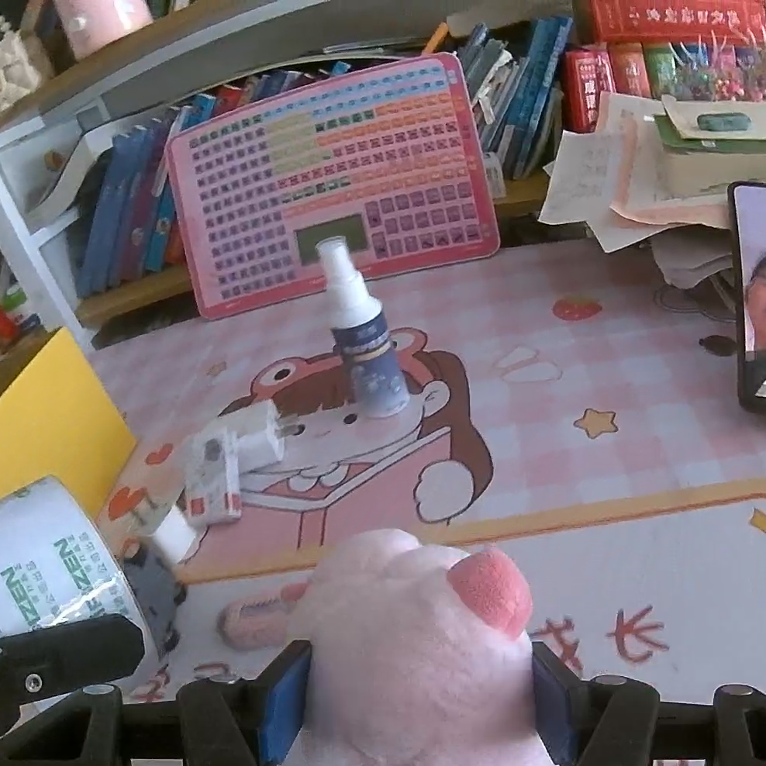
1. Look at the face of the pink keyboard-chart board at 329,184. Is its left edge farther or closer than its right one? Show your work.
Normal (right, down, forward): [-0.18, 0.19, -0.96]
Result: Farther
